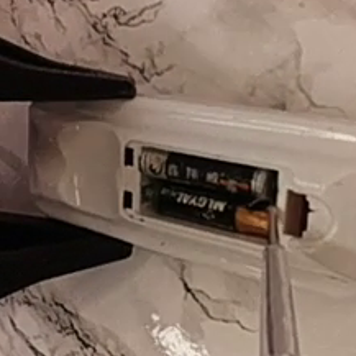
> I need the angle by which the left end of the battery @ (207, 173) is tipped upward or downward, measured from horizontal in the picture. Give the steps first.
Ends: left (137, 160); right (276, 185)
Result: Up by 10°.
